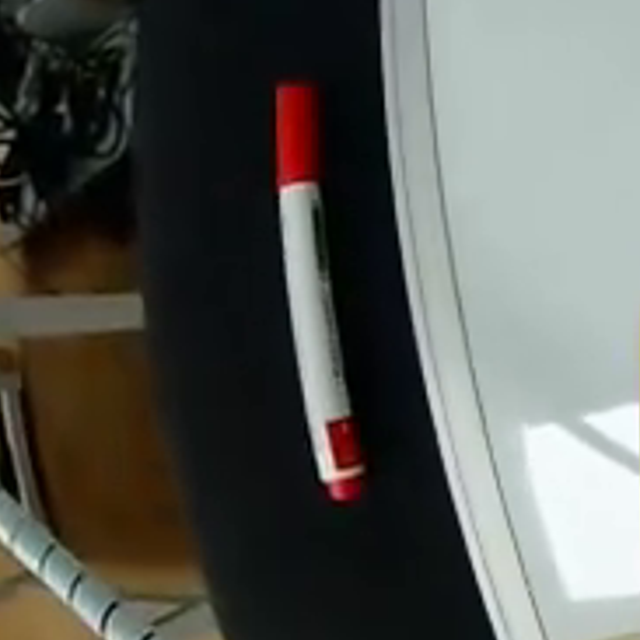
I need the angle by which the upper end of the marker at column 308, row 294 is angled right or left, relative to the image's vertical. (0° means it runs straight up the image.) 8 degrees left
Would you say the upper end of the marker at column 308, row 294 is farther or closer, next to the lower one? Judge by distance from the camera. farther
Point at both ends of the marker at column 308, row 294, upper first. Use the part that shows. column 293, row 84 and column 350, row 500
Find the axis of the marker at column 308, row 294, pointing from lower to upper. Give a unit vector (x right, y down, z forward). [-0.17, -0.98, 0.10]
